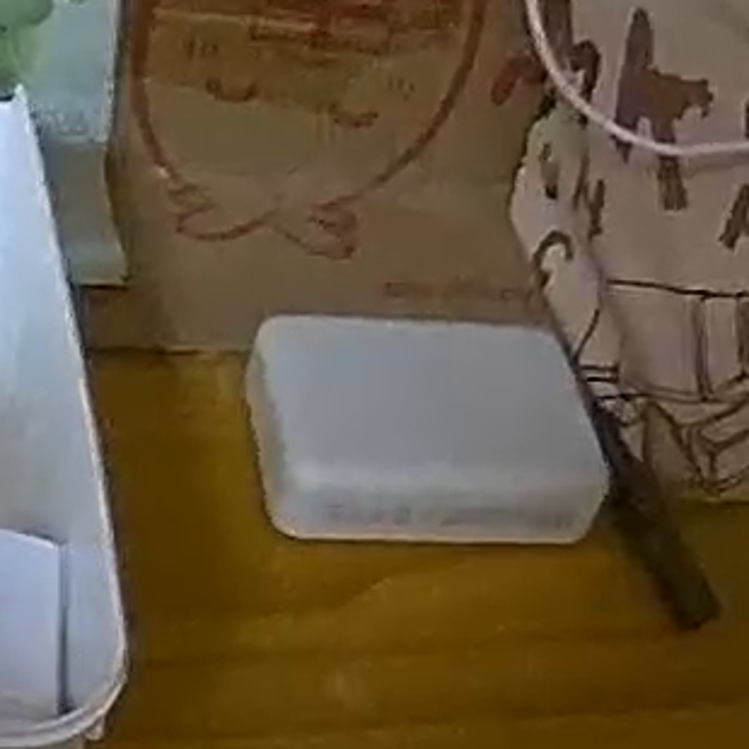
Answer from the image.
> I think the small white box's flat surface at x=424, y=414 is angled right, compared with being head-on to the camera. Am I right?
Yes.
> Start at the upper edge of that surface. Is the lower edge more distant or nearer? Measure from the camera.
Nearer.
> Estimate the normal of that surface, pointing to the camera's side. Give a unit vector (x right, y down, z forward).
(0.26, -0.67, -0.70)
